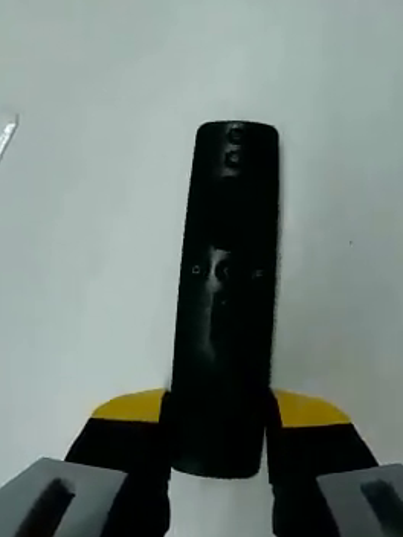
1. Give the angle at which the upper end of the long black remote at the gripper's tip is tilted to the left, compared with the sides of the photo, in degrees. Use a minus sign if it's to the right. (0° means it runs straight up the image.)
-5
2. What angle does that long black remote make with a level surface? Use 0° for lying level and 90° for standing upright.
4 degrees
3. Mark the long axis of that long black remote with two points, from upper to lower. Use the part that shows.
(240, 121) and (209, 476)
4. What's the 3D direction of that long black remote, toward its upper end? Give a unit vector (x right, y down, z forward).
[0.09, -0.99, 0.06]
